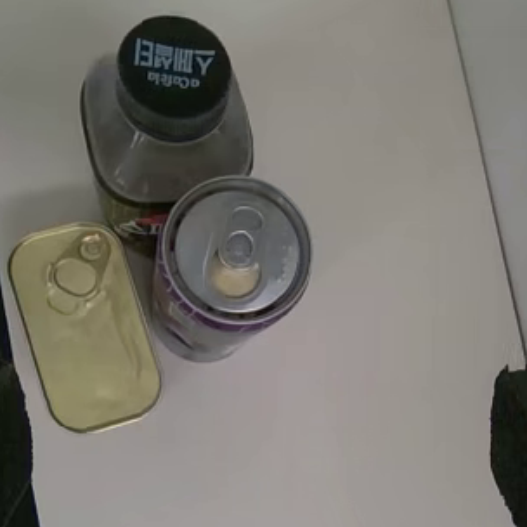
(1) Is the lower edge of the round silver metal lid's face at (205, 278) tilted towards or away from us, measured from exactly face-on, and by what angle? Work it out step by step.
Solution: Normal (right, down, forward): (0.13, -0.10, -0.99)
Result: Towards us by 5°.
